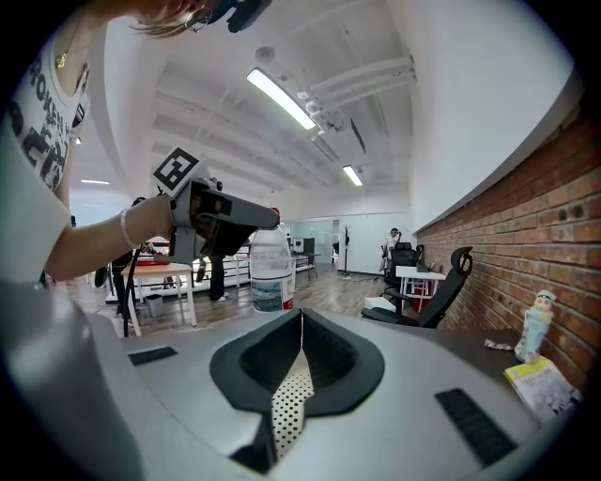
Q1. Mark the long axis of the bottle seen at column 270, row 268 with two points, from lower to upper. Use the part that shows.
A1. column 272, row 312 and column 270, row 225

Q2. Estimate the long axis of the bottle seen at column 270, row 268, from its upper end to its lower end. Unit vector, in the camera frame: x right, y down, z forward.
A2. (0.03, 0.98, -0.17)

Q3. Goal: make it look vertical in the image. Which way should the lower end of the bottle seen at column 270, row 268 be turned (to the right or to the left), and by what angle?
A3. Turn it to the left by 1°.

